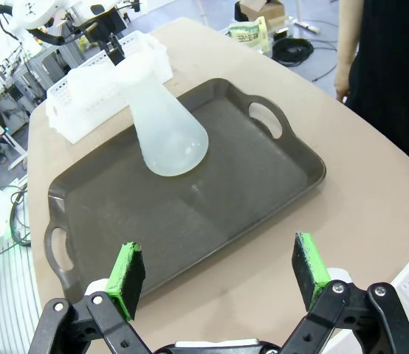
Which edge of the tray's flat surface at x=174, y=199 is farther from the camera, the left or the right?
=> the left edge
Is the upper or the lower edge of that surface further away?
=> the upper edge
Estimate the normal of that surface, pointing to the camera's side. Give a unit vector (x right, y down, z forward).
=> (-0.28, -0.54, -0.80)
